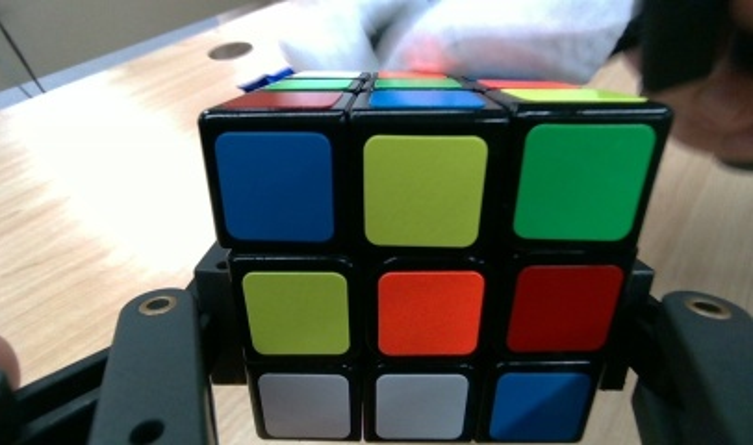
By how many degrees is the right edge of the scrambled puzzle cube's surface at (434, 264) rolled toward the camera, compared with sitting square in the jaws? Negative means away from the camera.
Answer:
3
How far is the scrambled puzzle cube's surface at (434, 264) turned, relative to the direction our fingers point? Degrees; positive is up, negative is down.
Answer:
-4
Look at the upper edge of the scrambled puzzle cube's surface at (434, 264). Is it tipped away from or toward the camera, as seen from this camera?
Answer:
Toward
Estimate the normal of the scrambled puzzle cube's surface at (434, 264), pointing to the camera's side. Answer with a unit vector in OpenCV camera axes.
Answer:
(-0.01, 0.37, -0.93)
